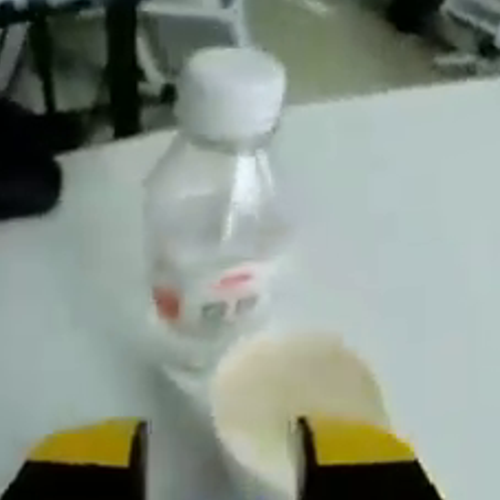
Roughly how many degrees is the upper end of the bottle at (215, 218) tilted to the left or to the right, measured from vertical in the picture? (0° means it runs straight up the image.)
To the right by 6°.

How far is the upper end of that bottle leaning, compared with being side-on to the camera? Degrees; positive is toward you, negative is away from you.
35

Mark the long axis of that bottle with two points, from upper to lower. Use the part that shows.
(233, 47) and (197, 390)

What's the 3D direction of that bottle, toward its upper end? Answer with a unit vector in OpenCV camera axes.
x=0.13, y=-0.82, z=-0.55

